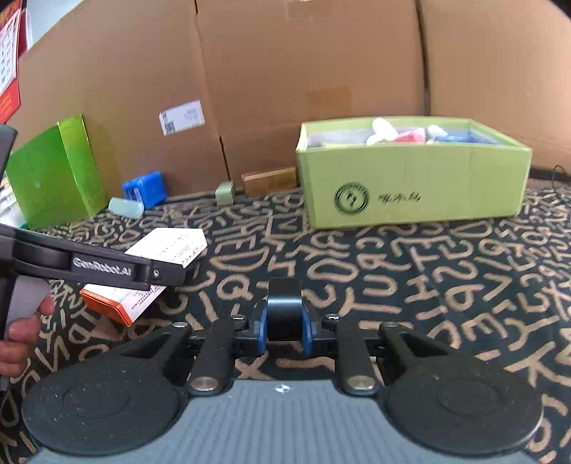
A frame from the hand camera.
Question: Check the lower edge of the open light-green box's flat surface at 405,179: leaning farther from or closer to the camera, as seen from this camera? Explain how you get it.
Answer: Normal (right, down, forward): x=-0.08, y=0.56, z=-0.83
Result: farther

